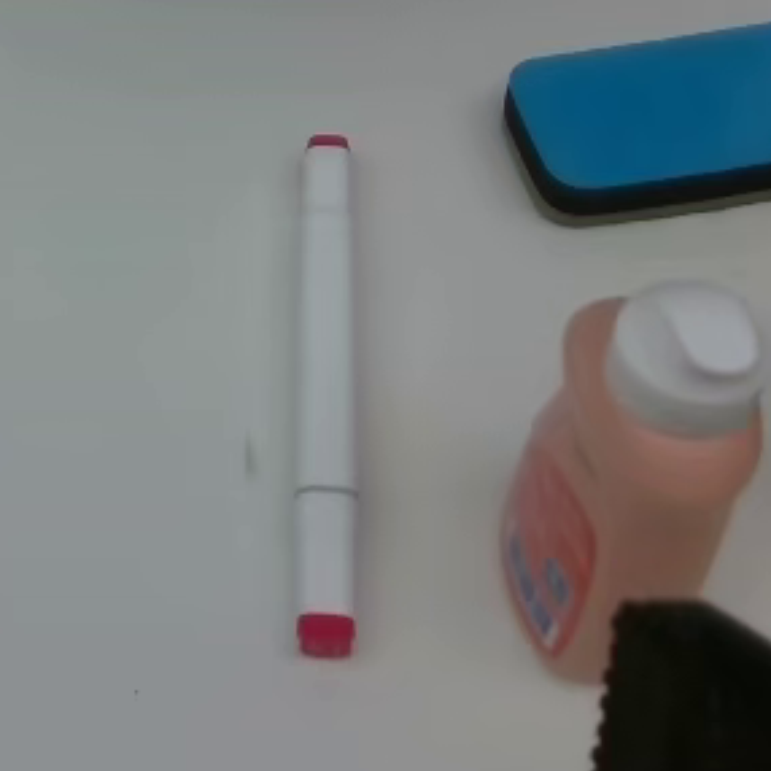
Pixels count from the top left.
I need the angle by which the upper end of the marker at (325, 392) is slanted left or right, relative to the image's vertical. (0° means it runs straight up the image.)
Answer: 0°.
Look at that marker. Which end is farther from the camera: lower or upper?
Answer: Upper.
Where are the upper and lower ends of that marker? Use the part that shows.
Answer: (325, 136) and (326, 657)
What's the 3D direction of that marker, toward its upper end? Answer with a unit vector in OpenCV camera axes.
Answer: [-0.02, -0.81, 0.58]
